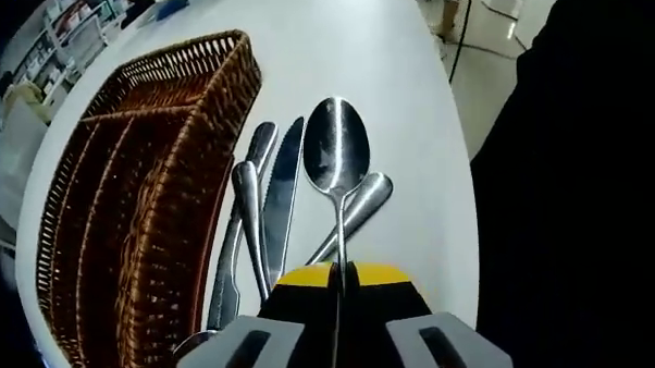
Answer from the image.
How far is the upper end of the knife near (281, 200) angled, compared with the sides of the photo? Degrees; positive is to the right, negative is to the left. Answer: 8
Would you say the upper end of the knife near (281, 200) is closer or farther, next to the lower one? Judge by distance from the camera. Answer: Farther.
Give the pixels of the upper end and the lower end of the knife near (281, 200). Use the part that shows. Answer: (295, 115) and (271, 285)
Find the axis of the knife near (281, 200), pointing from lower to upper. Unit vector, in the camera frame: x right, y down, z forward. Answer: (0.06, -0.91, 0.41)
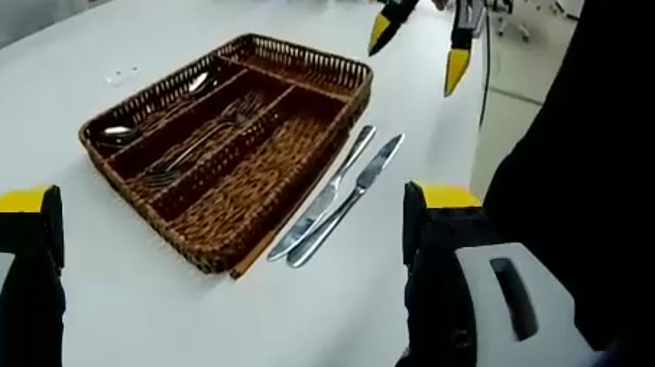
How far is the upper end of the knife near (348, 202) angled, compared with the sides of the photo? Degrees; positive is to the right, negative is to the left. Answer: 40
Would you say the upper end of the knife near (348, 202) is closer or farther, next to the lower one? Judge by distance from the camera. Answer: Farther.
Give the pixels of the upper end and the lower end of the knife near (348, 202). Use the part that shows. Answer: (399, 132) and (290, 265)
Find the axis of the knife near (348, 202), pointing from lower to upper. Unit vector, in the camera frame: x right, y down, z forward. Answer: (0.56, -0.60, 0.57)
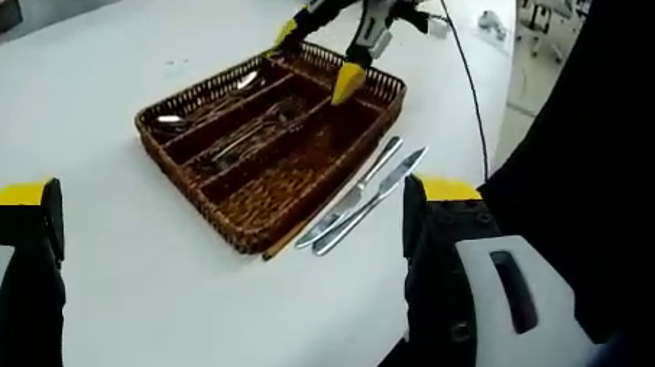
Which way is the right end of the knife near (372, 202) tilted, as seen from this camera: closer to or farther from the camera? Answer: Farther.
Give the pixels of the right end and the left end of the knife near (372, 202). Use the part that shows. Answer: (424, 146) and (314, 252)
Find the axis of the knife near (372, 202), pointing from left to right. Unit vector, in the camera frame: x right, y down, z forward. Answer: (0.68, -0.51, 0.53)
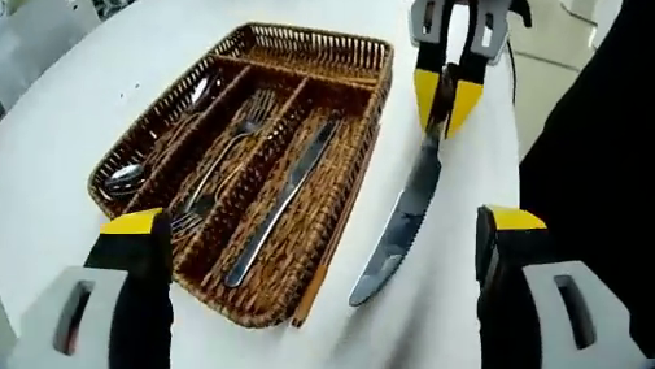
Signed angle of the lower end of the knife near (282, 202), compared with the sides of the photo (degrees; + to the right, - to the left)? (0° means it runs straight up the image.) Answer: -32
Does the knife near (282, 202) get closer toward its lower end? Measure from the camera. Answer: Yes.
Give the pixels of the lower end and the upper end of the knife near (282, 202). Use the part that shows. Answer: (227, 285) and (335, 116)
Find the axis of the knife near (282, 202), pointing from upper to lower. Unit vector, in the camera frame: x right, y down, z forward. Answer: (-0.43, 0.80, -0.41)
